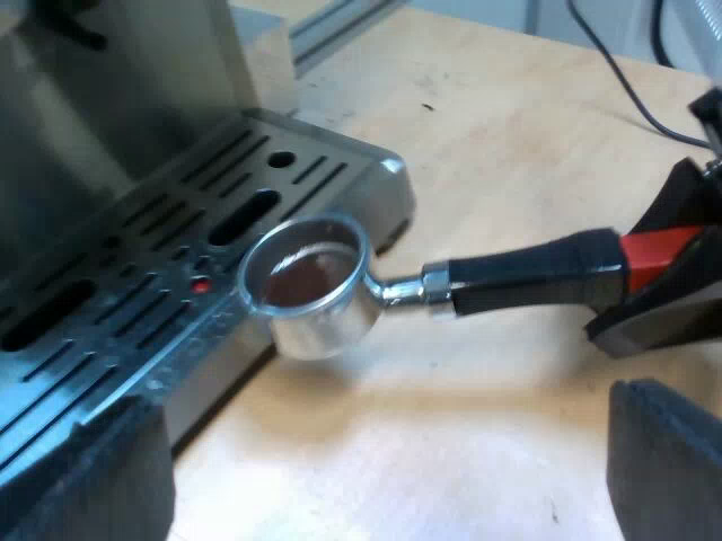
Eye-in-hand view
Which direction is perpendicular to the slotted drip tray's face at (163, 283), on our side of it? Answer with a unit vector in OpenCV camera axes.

(-0.06, -0.72, -0.69)

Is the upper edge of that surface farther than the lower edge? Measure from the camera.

yes

